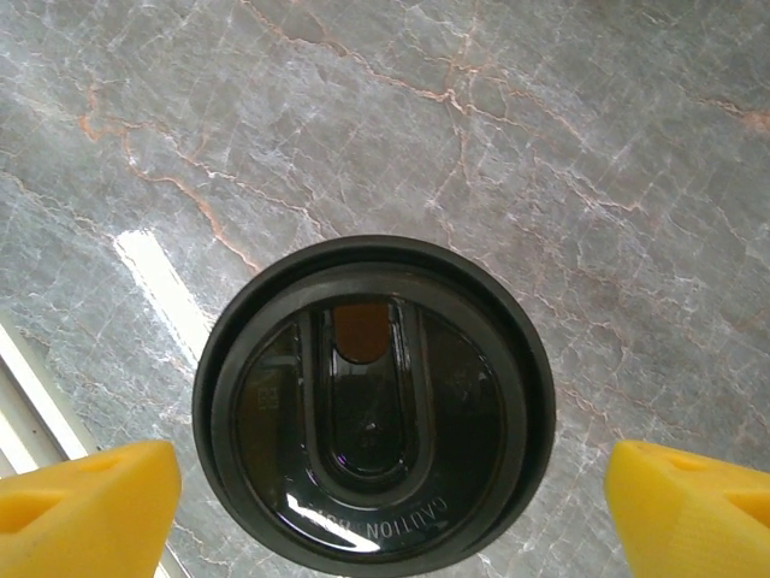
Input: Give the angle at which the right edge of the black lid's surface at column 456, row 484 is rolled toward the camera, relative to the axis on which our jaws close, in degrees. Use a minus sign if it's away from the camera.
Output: 3
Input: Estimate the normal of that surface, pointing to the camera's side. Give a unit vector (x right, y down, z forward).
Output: x=-0.06, y=-0.05, z=-1.00
